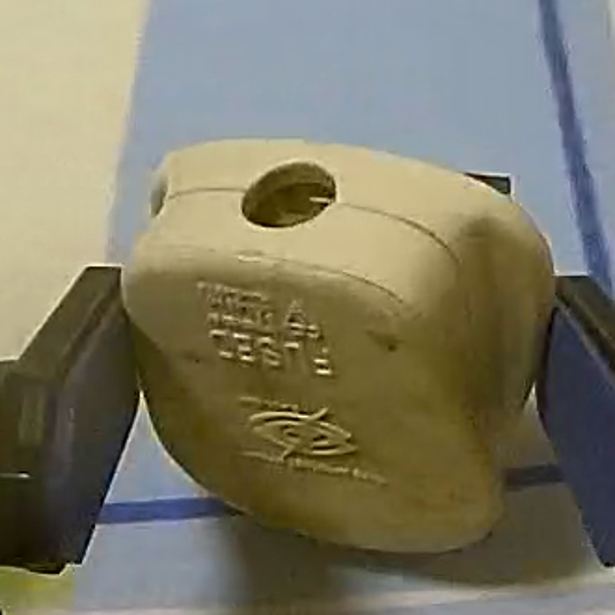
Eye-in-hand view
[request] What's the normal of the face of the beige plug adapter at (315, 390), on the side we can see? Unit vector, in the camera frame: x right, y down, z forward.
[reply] (-0.34, 0.65, -0.68)
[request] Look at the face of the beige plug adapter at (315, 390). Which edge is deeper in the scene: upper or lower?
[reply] The lower edge
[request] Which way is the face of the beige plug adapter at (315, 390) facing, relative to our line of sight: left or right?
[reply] Left
